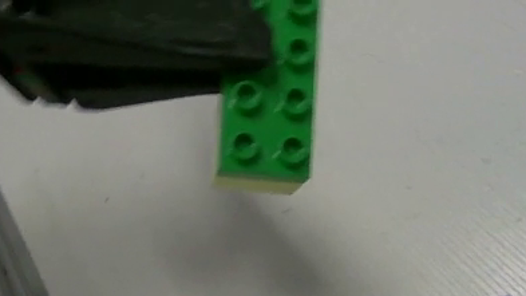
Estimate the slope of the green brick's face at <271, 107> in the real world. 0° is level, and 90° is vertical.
37 degrees
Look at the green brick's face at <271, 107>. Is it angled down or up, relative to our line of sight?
up
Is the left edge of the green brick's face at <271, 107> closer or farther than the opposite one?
closer
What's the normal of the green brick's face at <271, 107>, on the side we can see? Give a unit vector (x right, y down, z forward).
x=0.13, y=-0.25, z=-0.96
